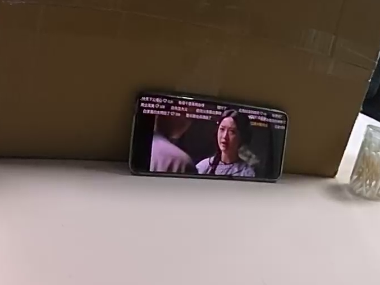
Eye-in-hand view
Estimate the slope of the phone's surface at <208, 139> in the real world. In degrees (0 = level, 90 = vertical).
72 degrees
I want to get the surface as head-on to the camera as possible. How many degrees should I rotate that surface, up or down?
0 degrees
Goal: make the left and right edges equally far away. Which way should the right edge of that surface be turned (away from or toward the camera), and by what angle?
turn it 21 degrees toward the camera
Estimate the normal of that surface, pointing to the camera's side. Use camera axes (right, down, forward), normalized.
[0.32, 0.01, -0.95]
